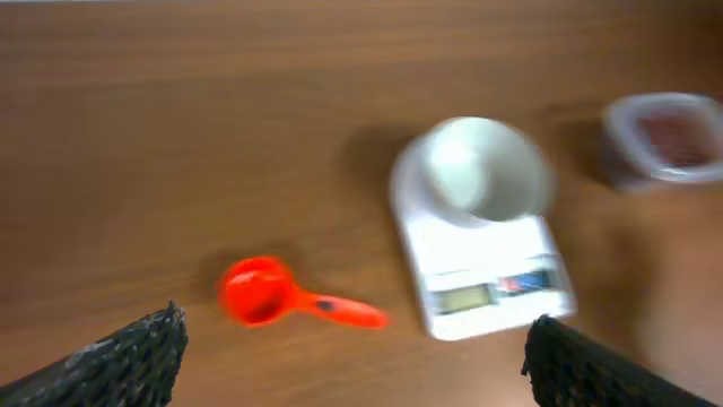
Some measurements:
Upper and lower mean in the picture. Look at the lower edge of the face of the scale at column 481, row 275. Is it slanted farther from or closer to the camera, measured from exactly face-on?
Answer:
closer
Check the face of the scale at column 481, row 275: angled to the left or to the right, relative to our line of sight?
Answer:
right
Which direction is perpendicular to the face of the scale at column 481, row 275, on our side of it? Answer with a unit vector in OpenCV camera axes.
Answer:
[0.20, -0.35, -0.91]
